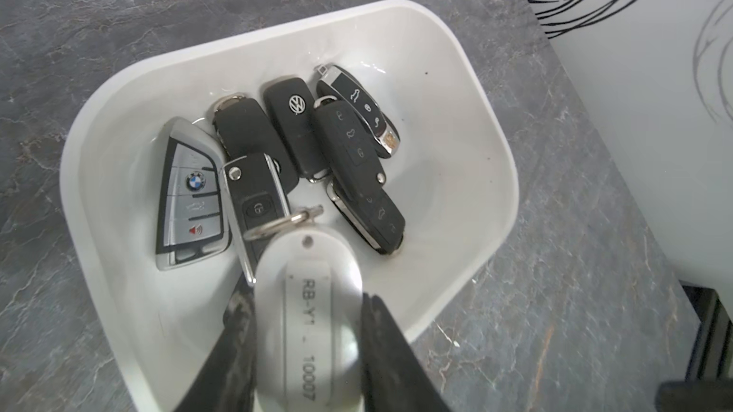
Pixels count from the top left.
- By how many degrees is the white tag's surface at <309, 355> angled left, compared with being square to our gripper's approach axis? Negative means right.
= 2
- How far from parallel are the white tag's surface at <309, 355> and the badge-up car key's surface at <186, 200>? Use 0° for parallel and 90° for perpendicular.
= 27°
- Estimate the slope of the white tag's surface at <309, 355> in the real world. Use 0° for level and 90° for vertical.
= 27°
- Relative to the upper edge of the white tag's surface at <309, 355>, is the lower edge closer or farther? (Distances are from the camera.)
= farther
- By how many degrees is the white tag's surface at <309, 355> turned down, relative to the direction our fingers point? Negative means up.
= -32
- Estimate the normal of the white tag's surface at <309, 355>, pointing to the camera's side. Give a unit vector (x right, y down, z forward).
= (0.15, 0.13, -0.98)
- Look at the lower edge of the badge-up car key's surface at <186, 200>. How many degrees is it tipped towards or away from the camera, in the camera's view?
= 6° towards
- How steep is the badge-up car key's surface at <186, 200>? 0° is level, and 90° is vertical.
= 2°
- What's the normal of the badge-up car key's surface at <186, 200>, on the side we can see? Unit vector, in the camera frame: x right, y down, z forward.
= (0.54, -0.09, -0.84)
